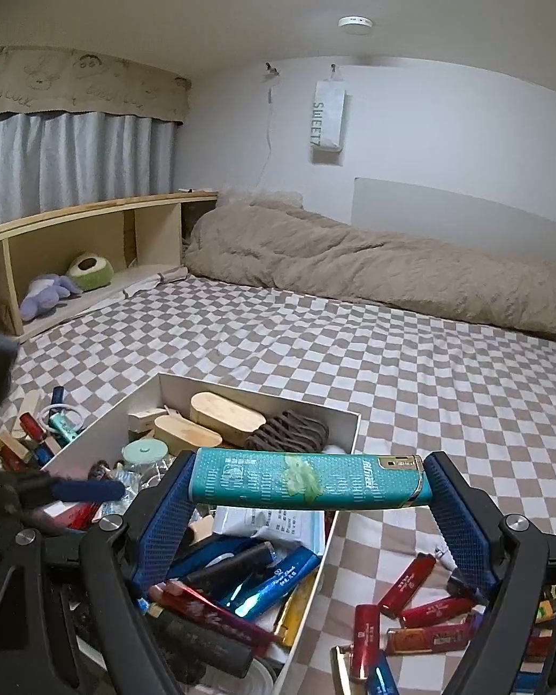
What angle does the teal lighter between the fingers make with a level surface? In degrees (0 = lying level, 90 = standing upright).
1 degree

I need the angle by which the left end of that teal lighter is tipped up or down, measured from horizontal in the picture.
up by 1 degree

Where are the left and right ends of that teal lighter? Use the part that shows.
(190, 475) and (431, 480)

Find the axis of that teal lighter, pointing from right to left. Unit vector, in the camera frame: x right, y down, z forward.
(-1.00, -0.04, 0.05)

